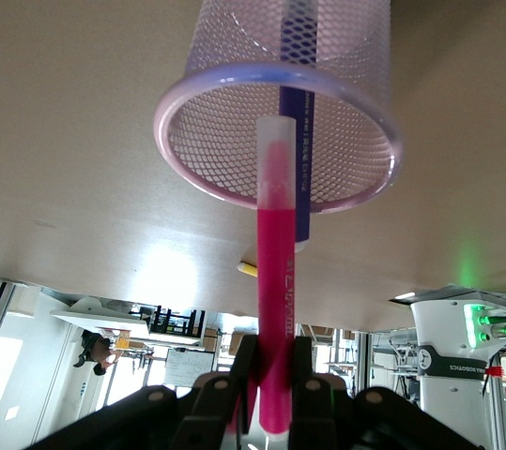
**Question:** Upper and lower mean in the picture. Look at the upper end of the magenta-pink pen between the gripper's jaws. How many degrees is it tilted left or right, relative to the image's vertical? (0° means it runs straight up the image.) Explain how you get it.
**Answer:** Ends: upper (275,116); lower (276,437)
Result: 0 deg

